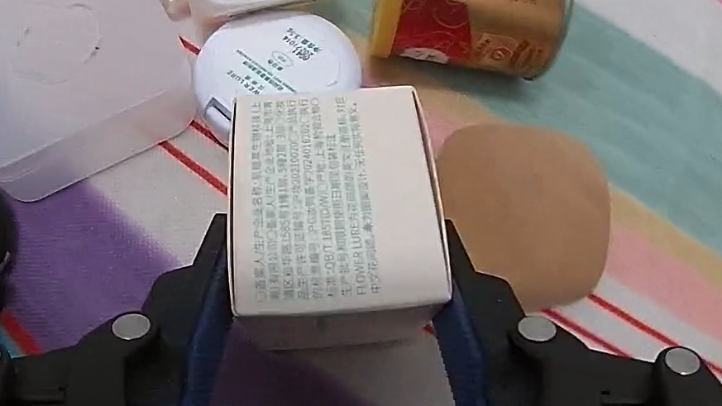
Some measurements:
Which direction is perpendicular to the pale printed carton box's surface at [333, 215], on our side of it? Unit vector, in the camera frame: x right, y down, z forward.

(0.07, -0.37, -0.93)

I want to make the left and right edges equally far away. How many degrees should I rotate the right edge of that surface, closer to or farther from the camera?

Turn it closer to the camera by 1 degree.

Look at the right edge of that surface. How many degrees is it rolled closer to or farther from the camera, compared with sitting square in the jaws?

0 degrees.

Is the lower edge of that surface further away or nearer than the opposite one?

Nearer.

